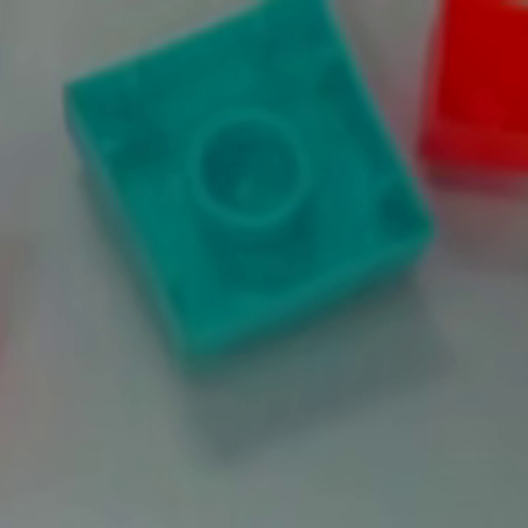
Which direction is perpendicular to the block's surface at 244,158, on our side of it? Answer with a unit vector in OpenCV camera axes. x=0.09, y=-0.33, z=-0.94
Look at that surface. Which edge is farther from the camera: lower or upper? upper
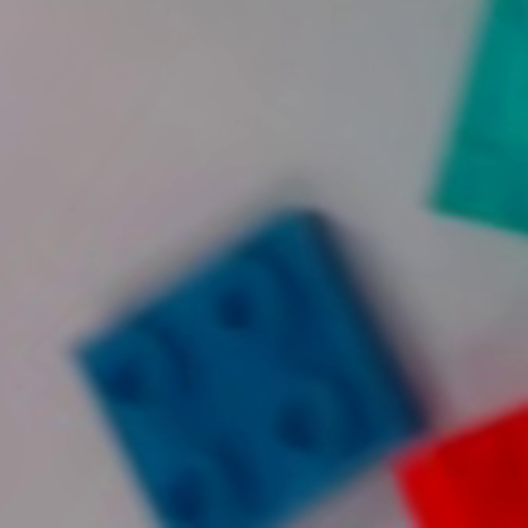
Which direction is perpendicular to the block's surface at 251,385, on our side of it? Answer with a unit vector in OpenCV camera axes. x=-0.45, y=0.04, z=-0.89
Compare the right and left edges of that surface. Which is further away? left
